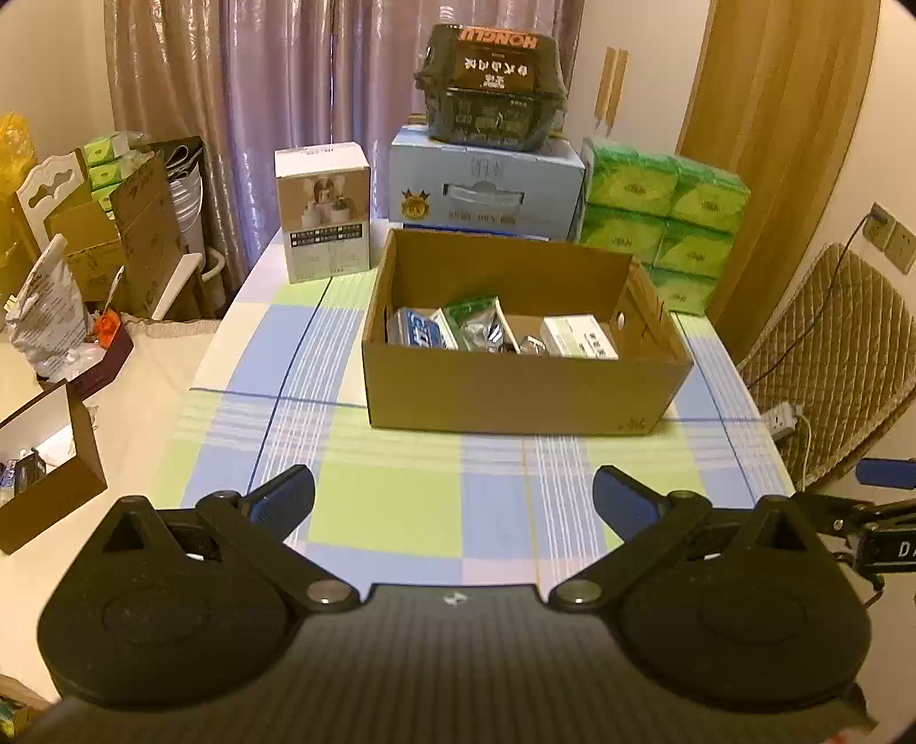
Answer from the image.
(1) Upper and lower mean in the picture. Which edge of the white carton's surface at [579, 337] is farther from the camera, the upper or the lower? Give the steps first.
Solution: Normal (right, down, forward): (0.07, -0.68, -0.73)
Result: Upper.
